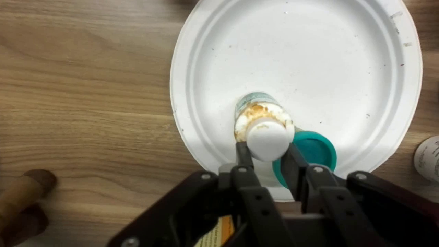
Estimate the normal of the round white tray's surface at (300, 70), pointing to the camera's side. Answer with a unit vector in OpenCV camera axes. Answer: (-0.05, 0.21, -0.98)
